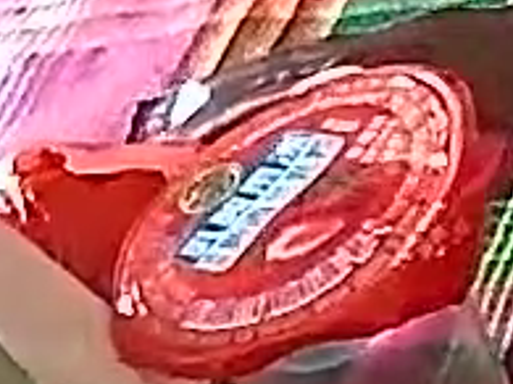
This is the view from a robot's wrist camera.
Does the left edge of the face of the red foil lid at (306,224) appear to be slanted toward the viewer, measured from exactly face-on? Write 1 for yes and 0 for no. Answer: 0
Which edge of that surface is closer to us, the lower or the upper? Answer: the lower edge
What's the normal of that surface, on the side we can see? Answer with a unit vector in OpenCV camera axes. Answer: x=-0.51, y=-0.69, z=-0.52
